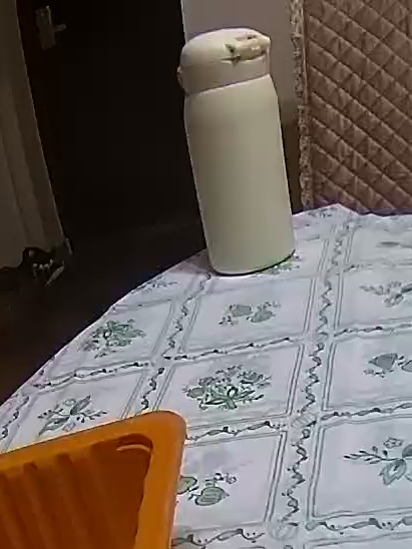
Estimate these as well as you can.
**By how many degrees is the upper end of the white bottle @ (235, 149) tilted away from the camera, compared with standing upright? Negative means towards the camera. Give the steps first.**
Ends: upper (223, 28); lower (253, 271)
Axis, lower to upper (right, down, forward): (-0.22, -0.91, -0.36)
Up: (-0.23, -0.90, -0.36)
Result: 0

